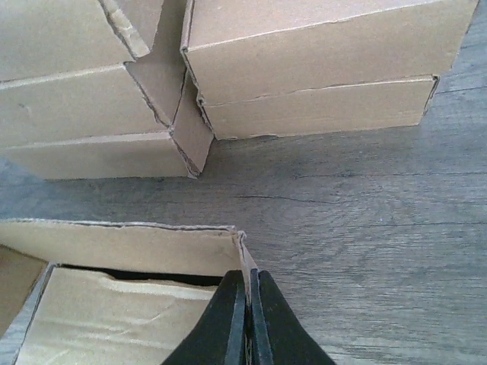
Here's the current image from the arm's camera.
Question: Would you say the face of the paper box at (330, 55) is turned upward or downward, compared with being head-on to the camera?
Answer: down

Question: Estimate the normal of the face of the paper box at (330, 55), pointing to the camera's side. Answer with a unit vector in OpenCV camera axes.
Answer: [-0.04, 0.84, -0.54]

